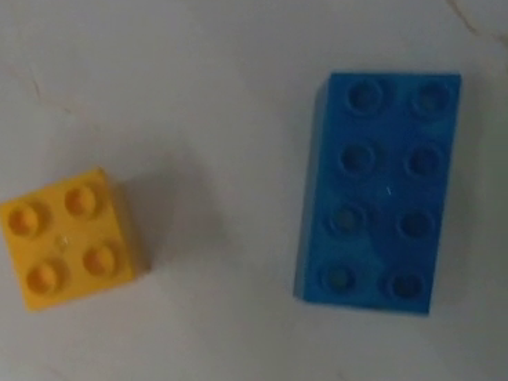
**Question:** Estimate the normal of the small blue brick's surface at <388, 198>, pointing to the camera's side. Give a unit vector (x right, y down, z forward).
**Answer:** (0.02, -0.11, -0.99)

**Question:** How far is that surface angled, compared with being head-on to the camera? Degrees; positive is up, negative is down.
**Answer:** 6

